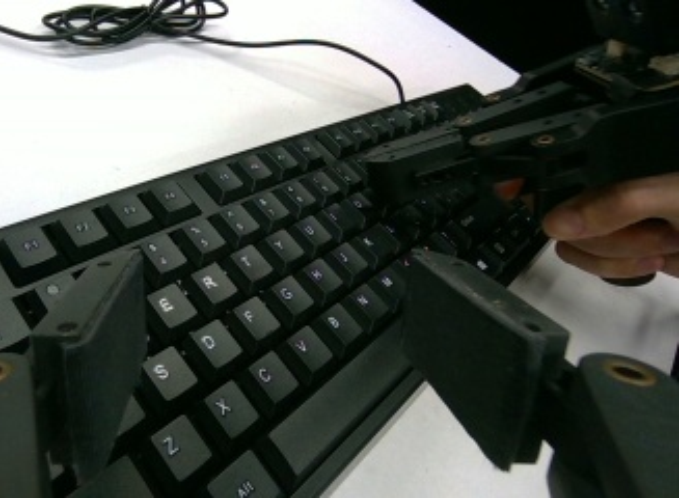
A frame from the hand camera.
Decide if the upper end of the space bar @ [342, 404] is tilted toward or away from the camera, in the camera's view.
away
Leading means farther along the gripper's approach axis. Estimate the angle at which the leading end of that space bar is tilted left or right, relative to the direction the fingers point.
right by 45 degrees
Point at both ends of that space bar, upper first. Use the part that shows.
[408, 336] and [274, 475]
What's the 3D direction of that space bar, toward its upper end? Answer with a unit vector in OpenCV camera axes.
[0.55, -0.37, 0.75]
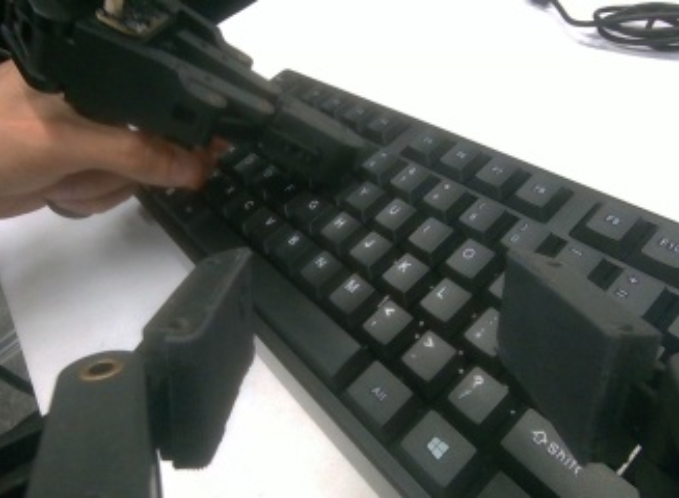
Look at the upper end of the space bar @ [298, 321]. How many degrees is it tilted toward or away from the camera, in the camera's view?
away by 39 degrees
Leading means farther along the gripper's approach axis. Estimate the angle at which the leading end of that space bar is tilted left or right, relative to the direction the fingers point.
left by 38 degrees
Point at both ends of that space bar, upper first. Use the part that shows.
[247, 266] and [351, 377]
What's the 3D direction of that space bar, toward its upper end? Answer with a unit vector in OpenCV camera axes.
[-0.60, -0.48, 0.64]
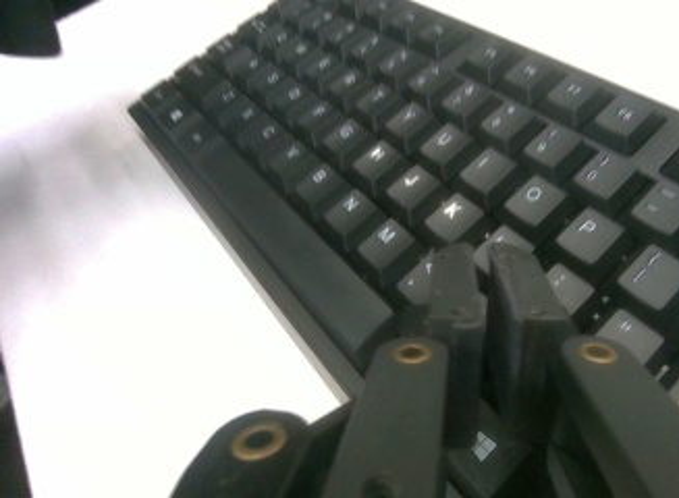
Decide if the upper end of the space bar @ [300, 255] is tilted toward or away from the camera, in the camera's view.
away
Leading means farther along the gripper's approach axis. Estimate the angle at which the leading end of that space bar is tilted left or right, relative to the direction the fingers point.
left by 44 degrees
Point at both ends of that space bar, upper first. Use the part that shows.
[208, 153] and [384, 347]
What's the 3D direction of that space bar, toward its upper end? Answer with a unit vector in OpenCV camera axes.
[-0.53, -0.54, 0.66]
